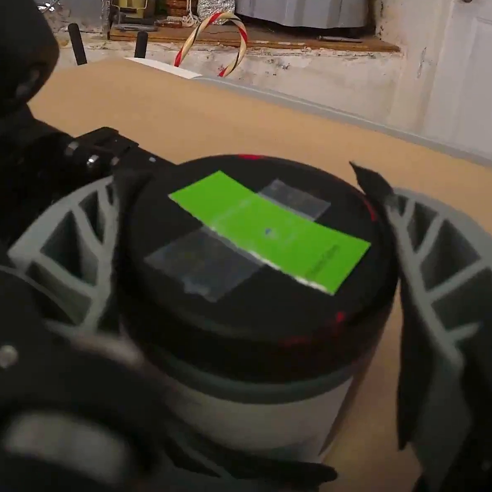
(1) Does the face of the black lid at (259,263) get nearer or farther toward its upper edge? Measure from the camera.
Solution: farther
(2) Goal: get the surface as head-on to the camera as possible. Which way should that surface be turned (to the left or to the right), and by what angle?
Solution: turn it left by 4 degrees
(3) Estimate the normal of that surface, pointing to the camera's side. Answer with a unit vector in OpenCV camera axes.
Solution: x=0.03, y=-0.64, z=-0.77
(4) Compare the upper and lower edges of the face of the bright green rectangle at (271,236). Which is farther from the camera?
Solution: upper
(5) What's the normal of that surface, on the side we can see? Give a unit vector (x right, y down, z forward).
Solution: x=0.04, y=-0.66, z=-0.75
